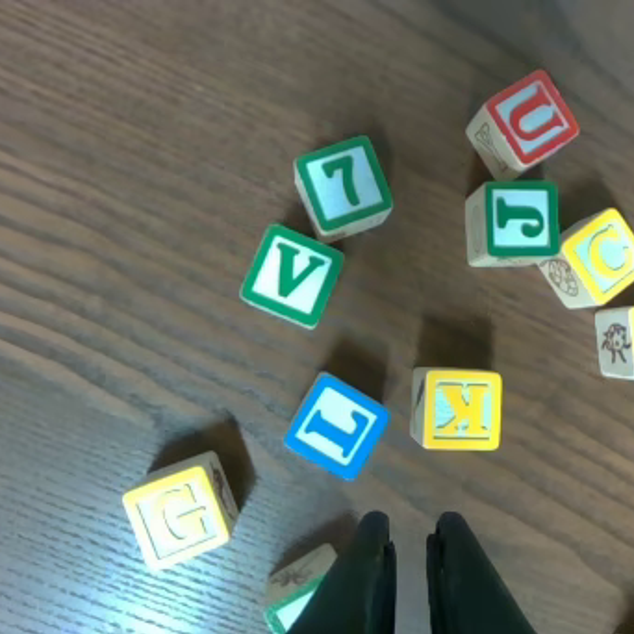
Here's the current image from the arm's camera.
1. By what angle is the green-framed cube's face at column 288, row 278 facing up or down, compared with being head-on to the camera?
up by 6 degrees
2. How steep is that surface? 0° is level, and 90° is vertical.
0 degrees
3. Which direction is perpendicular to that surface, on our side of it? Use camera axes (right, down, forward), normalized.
x=0.01, y=-0.04, z=-1.00
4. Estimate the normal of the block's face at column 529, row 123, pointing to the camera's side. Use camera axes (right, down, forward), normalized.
x=0.00, y=-0.04, z=-1.00
